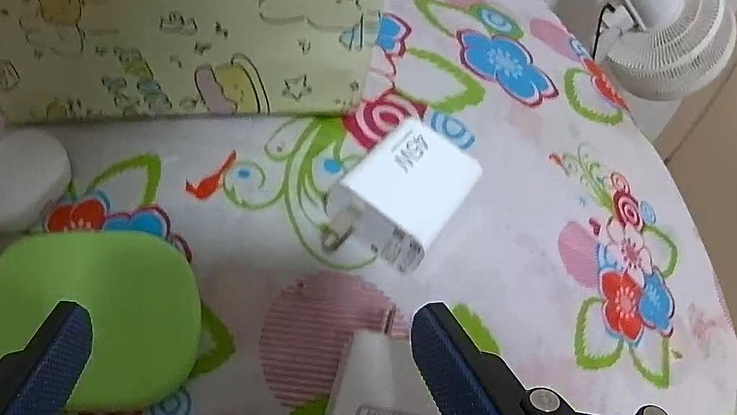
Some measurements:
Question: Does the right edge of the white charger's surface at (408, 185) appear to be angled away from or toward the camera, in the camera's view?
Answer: away

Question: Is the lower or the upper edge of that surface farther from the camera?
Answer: upper

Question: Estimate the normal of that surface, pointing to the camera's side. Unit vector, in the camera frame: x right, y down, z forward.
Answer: x=0.25, y=-0.55, z=-0.80

